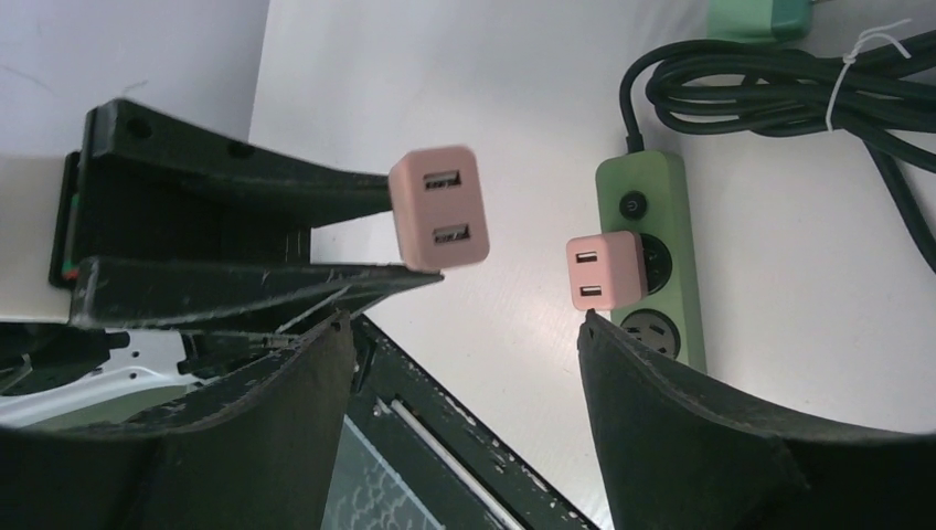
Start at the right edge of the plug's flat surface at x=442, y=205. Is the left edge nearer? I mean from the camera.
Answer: Yes
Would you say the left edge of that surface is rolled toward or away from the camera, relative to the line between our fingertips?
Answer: Toward the camera
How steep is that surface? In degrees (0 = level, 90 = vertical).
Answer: 54 degrees
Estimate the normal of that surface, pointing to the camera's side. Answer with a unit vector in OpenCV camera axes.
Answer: [0.23, 0.06, -0.97]
